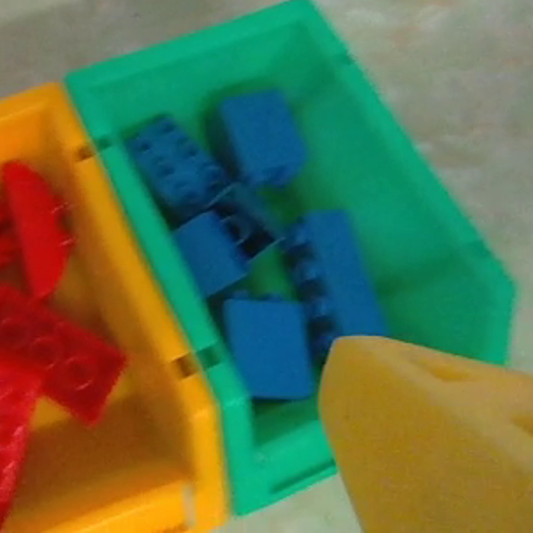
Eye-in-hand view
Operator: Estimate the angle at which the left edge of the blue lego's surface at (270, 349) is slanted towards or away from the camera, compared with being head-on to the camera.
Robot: towards by 21°
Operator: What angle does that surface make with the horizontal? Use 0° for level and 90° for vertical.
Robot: 2°
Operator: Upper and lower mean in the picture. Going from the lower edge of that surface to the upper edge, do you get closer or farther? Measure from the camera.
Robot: farther
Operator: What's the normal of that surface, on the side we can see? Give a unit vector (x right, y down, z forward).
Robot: (0.35, -0.24, -0.91)
